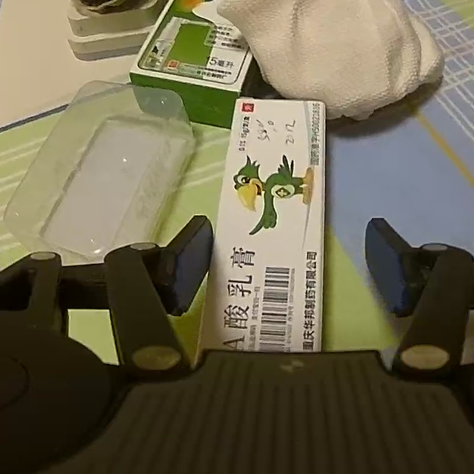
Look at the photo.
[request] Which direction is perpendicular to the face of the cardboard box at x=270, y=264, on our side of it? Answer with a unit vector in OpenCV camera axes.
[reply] x=-0.09, y=-0.36, z=-0.93
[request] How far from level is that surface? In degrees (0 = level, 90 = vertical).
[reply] 2°
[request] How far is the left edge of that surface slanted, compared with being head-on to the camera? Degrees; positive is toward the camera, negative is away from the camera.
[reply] -1
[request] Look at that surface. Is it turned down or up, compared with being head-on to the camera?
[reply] up
